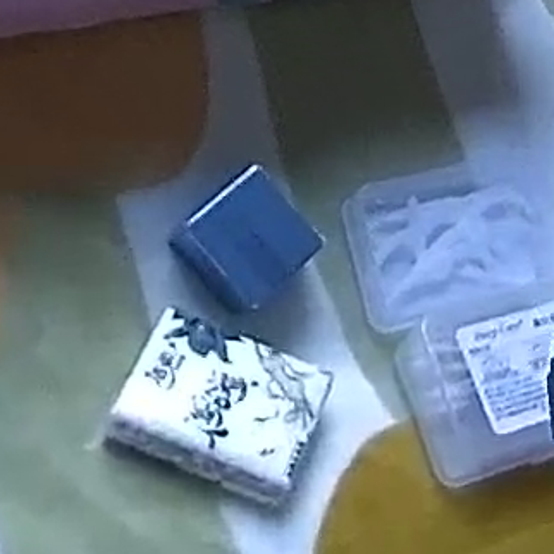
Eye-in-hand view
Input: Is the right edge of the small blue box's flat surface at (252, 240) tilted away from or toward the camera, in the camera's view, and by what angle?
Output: away by 12°
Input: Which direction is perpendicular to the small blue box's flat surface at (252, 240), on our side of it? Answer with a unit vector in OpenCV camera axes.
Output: (0.23, -0.04, -0.97)
